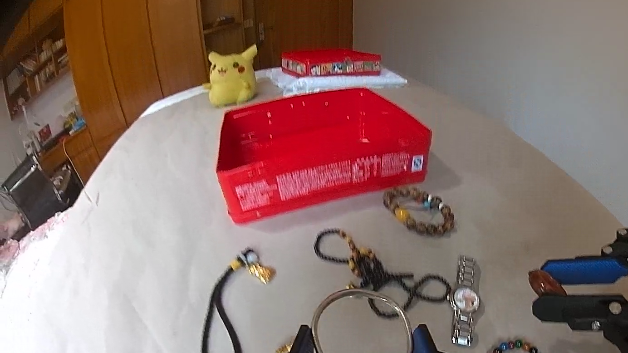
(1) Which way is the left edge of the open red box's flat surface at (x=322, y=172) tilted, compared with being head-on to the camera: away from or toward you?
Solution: toward
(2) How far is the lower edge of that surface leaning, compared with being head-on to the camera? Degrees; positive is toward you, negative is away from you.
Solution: -28
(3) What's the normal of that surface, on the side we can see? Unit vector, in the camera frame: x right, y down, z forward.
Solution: x=0.24, y=0.47, z=-0.85
